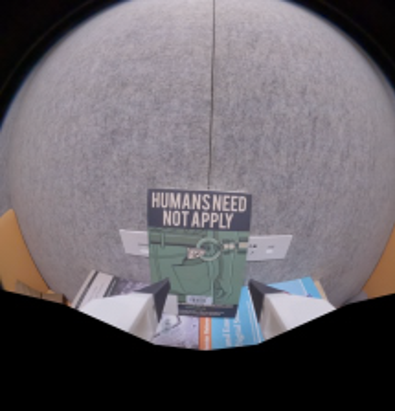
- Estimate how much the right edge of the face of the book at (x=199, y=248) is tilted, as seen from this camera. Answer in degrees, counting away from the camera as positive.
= -4
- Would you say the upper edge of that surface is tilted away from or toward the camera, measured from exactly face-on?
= toward
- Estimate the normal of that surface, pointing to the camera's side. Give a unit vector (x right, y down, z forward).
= (-0.08, 0.10, -0.99)
